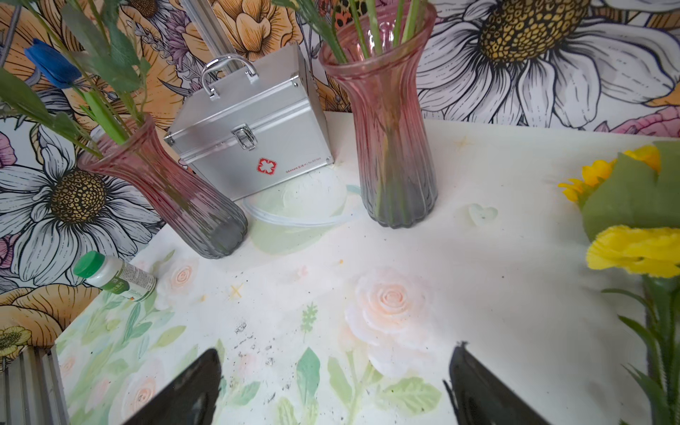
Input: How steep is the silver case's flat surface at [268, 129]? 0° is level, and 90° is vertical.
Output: 90 deg
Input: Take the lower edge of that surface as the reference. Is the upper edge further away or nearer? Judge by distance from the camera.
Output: nearer
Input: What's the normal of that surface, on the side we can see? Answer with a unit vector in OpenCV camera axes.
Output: (0.15, 0.74, -0.66)
